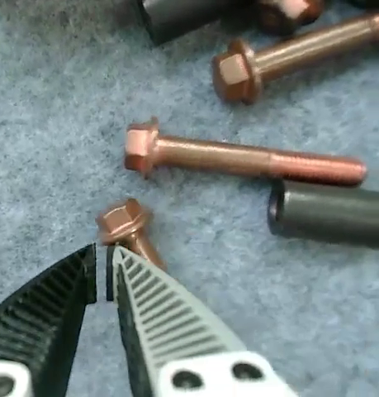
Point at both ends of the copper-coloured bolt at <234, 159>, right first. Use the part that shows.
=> <365, 175> and <125, 145>
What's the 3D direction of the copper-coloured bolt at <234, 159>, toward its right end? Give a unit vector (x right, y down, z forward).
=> [0.98, 0.13, 0.16]
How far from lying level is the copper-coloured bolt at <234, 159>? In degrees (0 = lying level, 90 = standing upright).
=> 5°
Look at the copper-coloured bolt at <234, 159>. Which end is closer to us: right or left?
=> Left
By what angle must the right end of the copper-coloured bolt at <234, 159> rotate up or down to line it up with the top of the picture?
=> Turn it up by 7°
